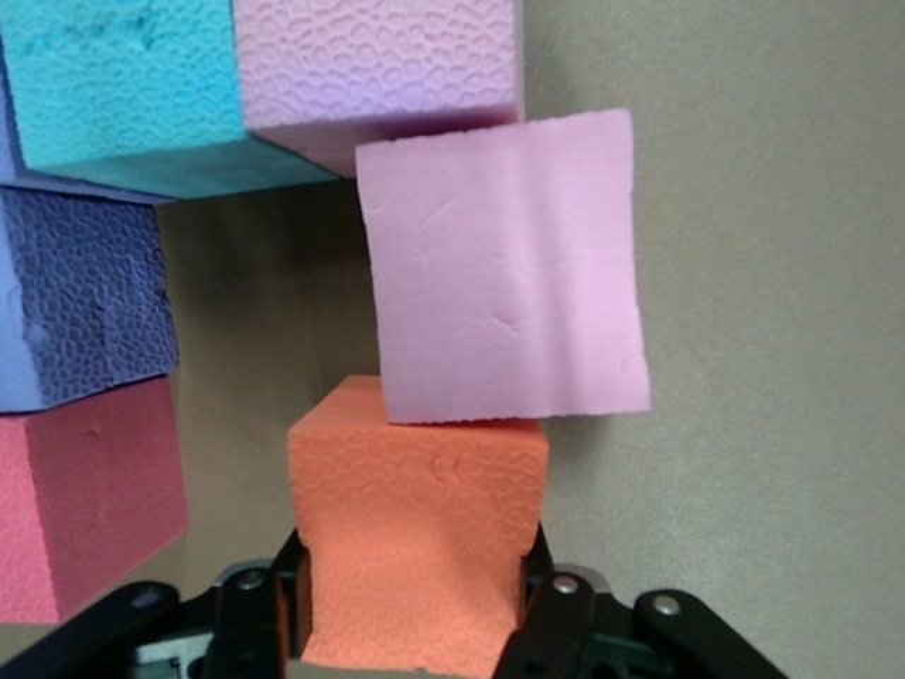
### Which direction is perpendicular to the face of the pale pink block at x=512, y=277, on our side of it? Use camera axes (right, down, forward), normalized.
[-0.15, 0.12, -0.98]

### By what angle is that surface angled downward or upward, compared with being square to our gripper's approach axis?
2° down.

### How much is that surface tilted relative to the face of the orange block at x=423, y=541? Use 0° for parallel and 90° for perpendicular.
8°.

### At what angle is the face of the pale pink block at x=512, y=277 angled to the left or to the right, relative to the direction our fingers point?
8° left.

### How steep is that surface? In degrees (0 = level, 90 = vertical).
2°.

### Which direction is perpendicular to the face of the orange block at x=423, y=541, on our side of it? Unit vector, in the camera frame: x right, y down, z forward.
[-0.03, 0.18, -0.98]

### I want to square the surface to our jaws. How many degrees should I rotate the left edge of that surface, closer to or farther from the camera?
Turn it 1° closer to the camera.

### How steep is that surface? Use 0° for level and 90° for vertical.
9°.

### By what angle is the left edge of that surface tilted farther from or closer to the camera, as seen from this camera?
5° farther.

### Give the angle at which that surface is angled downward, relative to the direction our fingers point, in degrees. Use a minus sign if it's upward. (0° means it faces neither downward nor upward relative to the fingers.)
6

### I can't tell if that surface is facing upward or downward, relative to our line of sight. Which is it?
Down.

